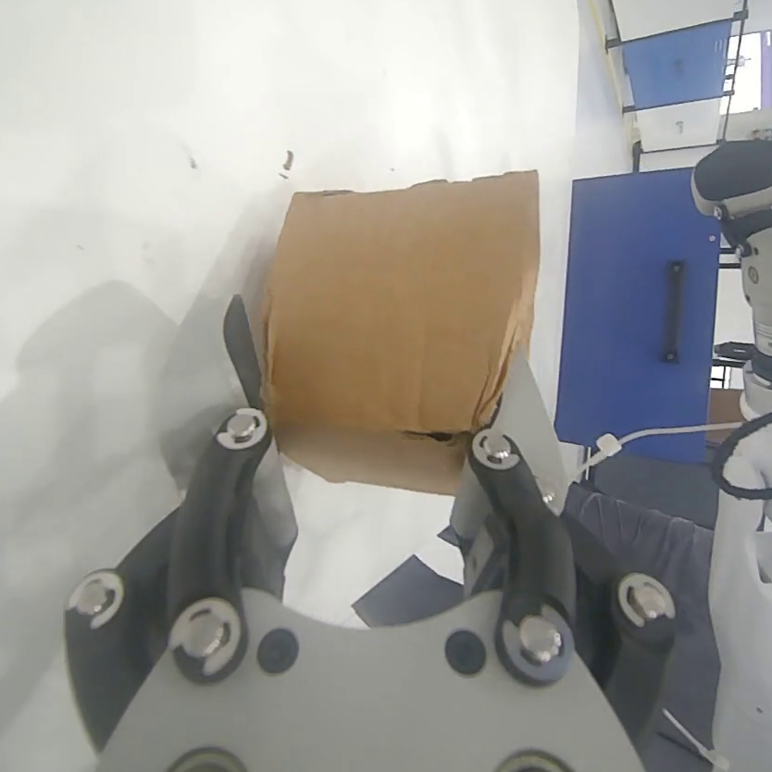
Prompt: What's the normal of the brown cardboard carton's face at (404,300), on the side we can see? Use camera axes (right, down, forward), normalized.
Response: [-0.15, -0.30, -0.94]

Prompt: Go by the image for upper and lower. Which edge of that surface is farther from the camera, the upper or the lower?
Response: the upper edge

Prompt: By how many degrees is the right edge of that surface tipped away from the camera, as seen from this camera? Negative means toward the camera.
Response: -7

